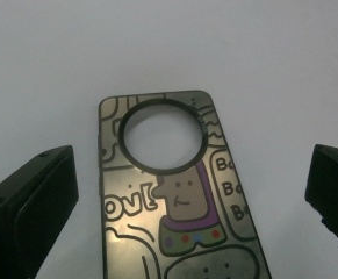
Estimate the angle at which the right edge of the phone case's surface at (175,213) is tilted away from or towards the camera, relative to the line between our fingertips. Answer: away by 3 deg
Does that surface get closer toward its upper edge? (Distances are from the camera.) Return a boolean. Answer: false
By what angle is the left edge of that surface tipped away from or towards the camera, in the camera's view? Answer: towards by 5 deg
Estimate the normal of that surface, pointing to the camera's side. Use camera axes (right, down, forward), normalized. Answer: (0.07, -0.53, -0.85)
